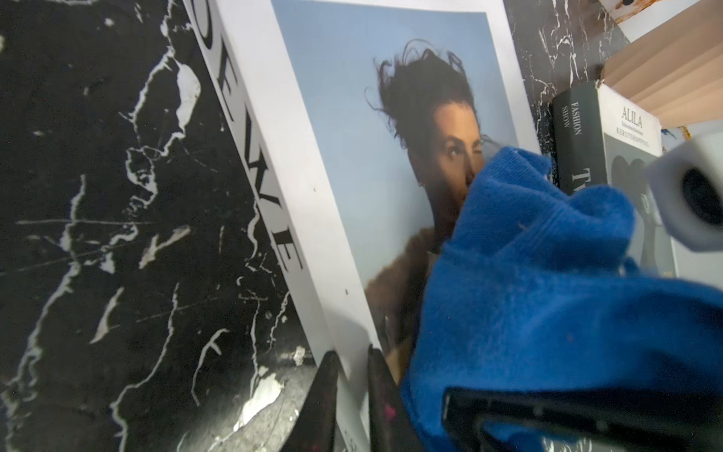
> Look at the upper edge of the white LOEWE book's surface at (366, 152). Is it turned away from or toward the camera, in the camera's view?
away
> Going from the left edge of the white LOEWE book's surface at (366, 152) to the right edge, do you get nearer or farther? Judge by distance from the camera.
farther
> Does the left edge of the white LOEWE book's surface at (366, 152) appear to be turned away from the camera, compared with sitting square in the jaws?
no
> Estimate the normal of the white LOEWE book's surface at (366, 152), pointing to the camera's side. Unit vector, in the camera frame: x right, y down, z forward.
[0.53, -0.08, -0.84]
